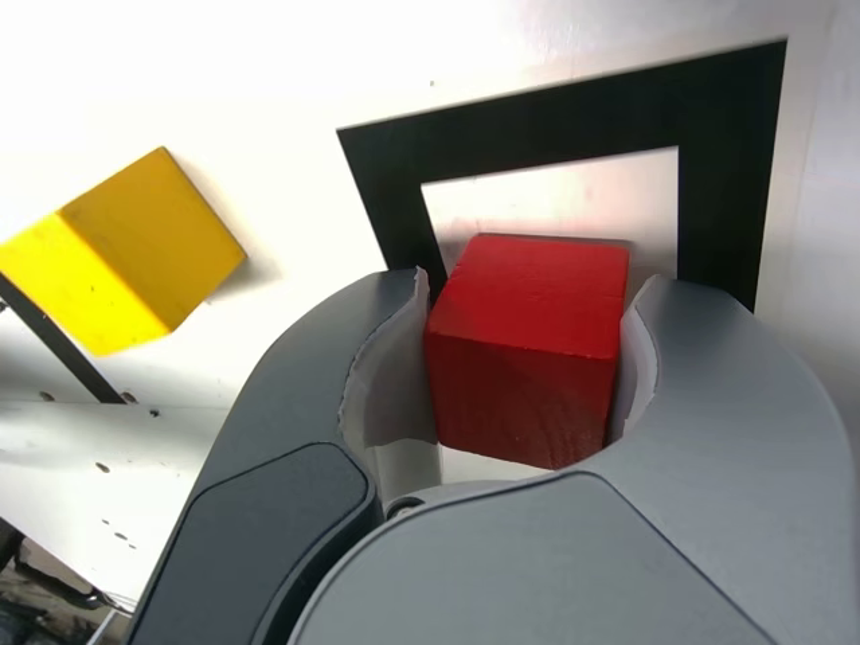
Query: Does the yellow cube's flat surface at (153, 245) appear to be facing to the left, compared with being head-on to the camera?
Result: No
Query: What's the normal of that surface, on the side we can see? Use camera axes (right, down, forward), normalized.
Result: [0.85, -0.19, -0.49]
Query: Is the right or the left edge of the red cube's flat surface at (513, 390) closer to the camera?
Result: Right
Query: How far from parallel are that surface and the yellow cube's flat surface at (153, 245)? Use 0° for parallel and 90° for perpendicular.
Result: 89°
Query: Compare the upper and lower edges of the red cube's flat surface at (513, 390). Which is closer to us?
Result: Upper
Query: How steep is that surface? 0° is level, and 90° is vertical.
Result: 9°
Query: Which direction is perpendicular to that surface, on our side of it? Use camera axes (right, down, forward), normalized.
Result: [-0.35, 0.52, -0.78]
